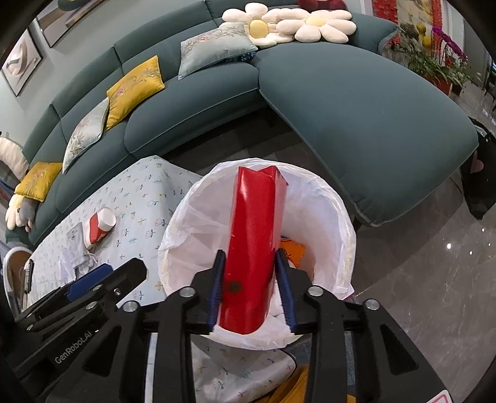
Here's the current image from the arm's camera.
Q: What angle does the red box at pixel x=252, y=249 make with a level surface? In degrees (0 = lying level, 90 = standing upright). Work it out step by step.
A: Ends: lower x=239, y=334; upper x=263, y=164
Axis, upper to lower (right, down, forward): (-0.14, 0.96, -0.24)
Up: (-0.29, -0.47, -0.84)
Result: 12 deg.
